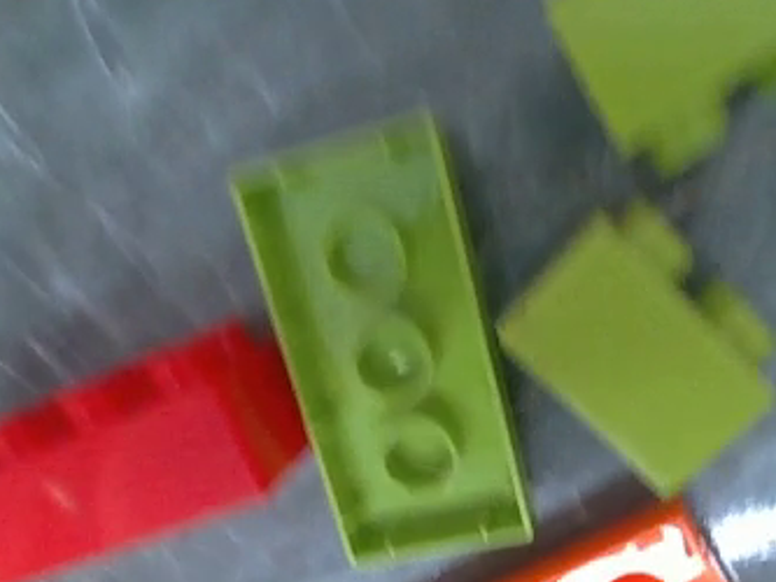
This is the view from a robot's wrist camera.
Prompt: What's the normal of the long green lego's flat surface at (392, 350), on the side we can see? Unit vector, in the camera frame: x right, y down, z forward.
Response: (-0.21, 0.15, -0.97)

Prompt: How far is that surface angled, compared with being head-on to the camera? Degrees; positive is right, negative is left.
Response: -12

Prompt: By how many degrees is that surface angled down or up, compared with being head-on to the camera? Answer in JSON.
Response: {"direction": "down", "degrees": 12}

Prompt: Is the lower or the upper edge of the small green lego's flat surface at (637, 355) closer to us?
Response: Upper

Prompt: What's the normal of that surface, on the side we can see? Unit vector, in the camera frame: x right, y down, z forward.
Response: (-0.22, 0.16, -0.96)

